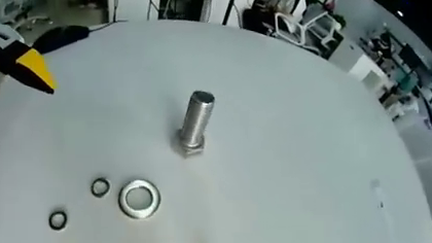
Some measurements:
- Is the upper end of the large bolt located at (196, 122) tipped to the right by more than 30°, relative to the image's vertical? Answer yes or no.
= no
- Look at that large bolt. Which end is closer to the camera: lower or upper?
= upper
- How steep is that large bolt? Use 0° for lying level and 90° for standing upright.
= 88°
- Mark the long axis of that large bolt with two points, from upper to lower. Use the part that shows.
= (204, 91) and (187, 154)
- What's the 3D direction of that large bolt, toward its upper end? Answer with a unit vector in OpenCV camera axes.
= x=0.27, y=-0.71, z=-0.65
